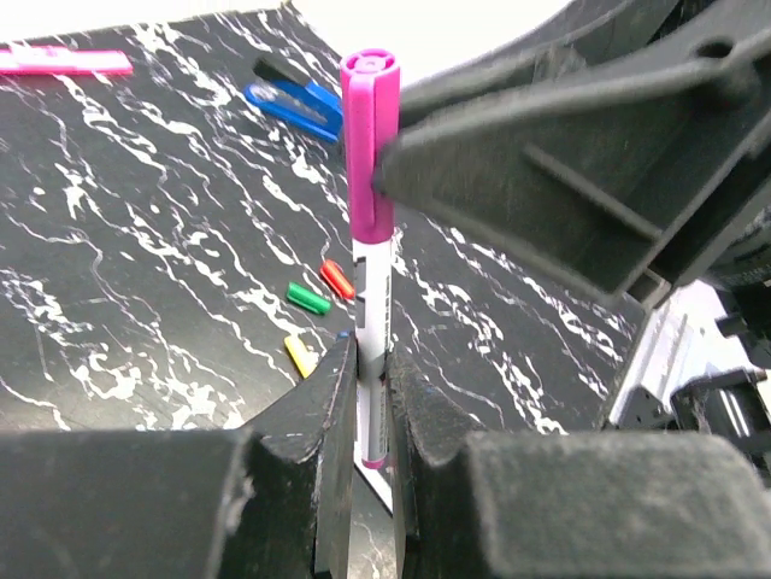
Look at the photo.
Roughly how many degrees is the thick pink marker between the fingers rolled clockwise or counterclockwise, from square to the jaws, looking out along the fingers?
1° CCW
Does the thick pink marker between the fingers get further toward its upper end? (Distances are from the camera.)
no
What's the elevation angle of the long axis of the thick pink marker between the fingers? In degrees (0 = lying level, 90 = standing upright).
62°
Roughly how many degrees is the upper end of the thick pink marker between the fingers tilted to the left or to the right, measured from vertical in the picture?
1° left
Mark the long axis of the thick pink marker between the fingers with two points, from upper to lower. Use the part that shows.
366,50 and 375,468
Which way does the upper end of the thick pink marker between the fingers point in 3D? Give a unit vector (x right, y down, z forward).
x=0.00, y=-0.82, z=-0.58
